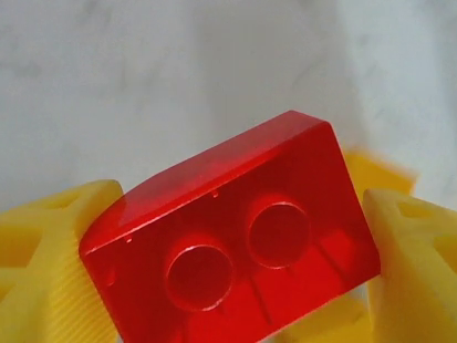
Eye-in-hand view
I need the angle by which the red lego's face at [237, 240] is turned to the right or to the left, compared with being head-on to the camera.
10° to the right
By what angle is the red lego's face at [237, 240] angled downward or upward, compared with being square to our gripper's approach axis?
29° upward
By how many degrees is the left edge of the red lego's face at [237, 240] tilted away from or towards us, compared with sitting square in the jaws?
10° towards us
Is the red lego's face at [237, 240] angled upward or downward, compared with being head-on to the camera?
downward
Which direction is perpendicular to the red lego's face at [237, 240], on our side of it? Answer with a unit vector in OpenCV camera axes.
[0.14, 0.22, -0.97]
